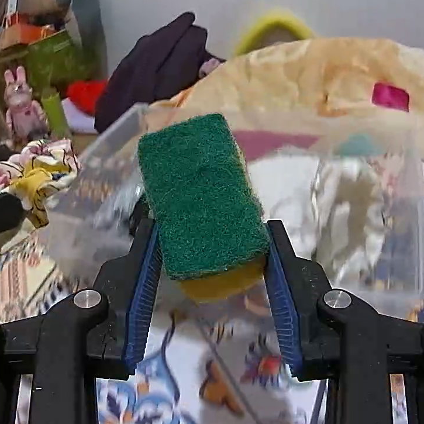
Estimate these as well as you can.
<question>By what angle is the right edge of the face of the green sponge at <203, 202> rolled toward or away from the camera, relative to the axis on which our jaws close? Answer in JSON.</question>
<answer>{"direction": "toward", "degrees": 11}</answer>
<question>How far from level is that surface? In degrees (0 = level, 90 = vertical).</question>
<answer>26 degrees</answer>
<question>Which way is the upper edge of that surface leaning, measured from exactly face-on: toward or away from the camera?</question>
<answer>away</answer>
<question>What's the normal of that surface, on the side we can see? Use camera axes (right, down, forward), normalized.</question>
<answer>x=-0.18, y=-0.37, z=-0.91</answer>
